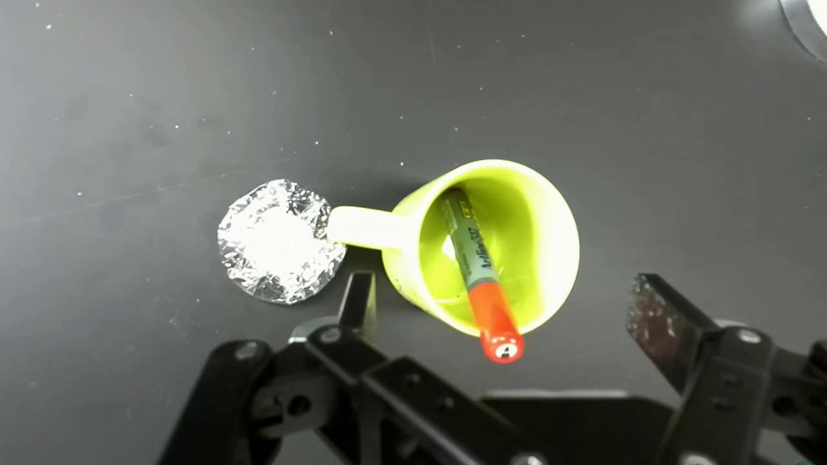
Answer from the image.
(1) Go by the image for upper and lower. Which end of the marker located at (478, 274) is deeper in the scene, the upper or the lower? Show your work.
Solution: Ends: lower (509, 362); upper (448, 190)
Axis, upper to lower (right, down, forward): [0.13, 0.60, -0.79]
Result: the upper end
